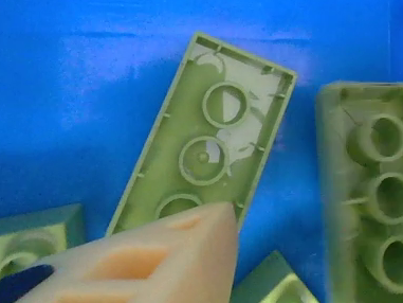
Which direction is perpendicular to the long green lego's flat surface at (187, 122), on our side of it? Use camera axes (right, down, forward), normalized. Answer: x=0.11, y=0.11, z=-0.99
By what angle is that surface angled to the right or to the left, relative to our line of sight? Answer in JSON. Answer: {"direction": "right", "degrees": 5}
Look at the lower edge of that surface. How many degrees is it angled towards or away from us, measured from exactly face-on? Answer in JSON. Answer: {"direction": "away", "degrees": 3}
